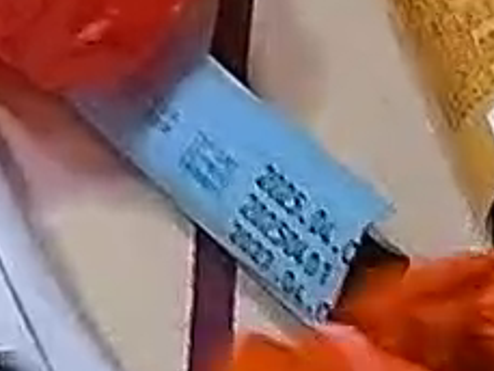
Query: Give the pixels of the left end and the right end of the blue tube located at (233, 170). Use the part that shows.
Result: (102, 60) and (364, 278)
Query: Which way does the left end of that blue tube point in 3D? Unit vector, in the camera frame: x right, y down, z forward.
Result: [-0.59, -0.49, 0.64]
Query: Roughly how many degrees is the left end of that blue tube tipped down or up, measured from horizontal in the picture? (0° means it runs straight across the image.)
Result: 40 degrees up
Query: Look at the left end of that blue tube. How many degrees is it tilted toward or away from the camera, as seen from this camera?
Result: 41 degrees away from the camera
